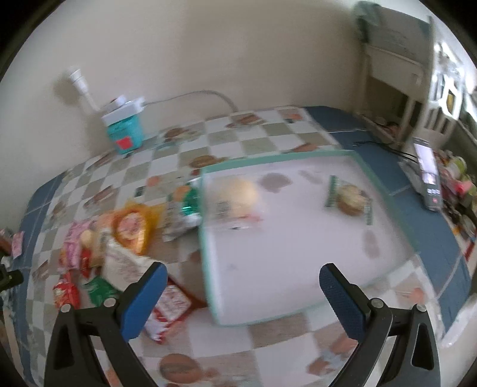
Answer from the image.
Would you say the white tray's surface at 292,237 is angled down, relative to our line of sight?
Nope

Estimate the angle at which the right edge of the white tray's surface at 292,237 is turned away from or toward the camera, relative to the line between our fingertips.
Toward by 3°

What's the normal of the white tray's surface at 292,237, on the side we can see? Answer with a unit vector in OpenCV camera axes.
(-0.07, -0.66, -0.75)

